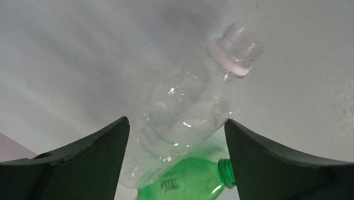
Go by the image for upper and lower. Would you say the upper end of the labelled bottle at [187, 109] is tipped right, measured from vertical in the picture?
yes
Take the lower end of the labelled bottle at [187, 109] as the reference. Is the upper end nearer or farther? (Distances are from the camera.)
nearer
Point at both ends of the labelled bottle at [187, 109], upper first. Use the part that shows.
[249, 32] and [124, 187]
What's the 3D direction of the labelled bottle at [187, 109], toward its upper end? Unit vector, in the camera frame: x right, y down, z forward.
[0.47, -0.66, -0.58]
